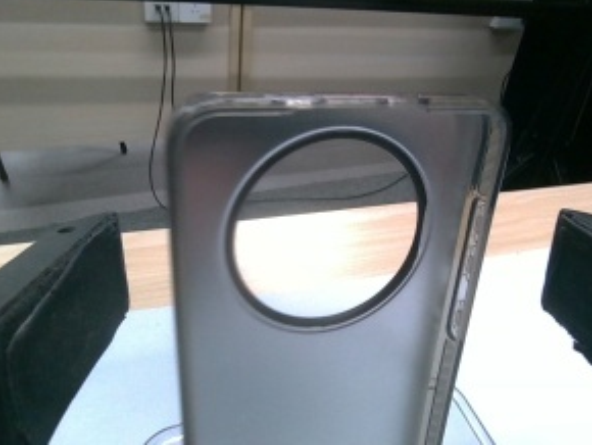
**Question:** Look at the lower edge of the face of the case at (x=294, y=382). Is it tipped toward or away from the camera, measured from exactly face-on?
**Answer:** Away.

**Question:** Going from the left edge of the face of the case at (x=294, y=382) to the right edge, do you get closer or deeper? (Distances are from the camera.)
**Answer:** Deeper.

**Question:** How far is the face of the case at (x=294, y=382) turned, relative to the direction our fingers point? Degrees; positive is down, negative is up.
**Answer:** 9

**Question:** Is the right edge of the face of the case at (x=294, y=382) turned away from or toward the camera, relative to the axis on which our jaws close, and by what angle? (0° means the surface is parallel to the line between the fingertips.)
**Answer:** 16° away.

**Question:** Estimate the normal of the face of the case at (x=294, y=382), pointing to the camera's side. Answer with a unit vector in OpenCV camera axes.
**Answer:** x=0.29, y=0.46, z=-0.84

